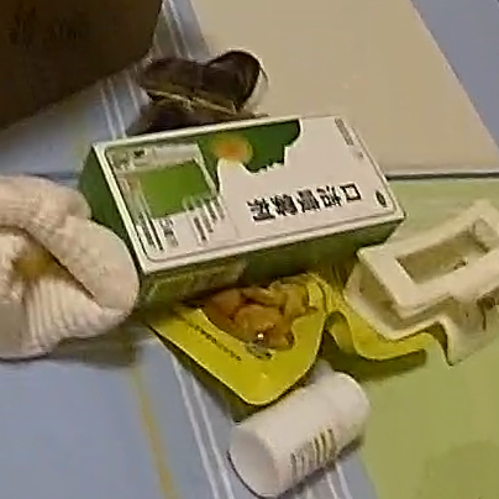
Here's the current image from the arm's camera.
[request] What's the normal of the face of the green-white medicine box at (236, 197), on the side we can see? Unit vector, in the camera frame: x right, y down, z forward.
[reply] (0.33, -0.50, -0.80)
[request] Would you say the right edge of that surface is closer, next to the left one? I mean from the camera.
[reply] no
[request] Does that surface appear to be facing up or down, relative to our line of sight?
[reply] up
